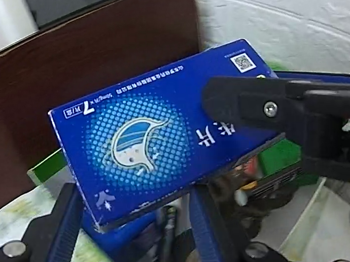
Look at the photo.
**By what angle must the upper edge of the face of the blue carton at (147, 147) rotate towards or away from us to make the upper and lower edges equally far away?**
turn it 21 degrees towards us

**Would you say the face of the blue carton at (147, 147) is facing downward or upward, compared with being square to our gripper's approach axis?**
up

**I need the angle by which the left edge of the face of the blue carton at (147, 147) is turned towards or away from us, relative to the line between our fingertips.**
0 degrees

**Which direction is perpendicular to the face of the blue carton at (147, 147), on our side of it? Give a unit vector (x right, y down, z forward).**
[0.13, -0.40, -0.91]

